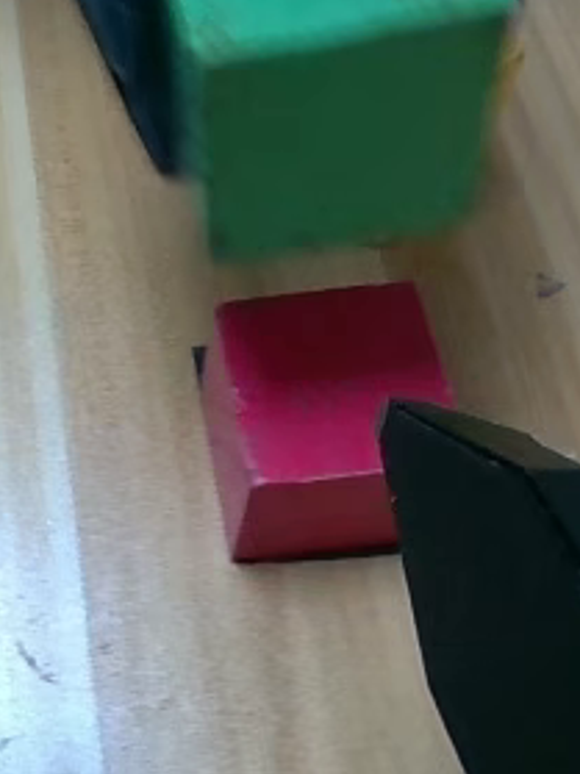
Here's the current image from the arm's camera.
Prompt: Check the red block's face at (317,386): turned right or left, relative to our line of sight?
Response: right

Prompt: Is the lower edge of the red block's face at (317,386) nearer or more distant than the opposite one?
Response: nearer

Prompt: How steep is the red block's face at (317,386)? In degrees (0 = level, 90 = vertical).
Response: 2°

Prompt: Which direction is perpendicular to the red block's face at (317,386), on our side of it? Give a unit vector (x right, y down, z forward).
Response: x=0.13, y=-0.46, z=-0.88

